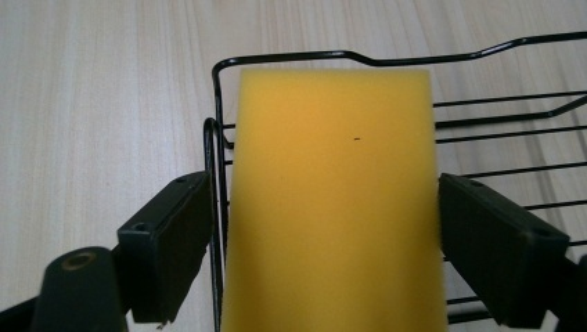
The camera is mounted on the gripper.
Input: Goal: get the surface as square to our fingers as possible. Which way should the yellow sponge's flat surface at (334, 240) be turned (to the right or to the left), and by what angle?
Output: Turn it 2 deg left.
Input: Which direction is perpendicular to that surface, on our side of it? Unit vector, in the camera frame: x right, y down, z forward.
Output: x=0.05, y=-0.13, z=-0.99
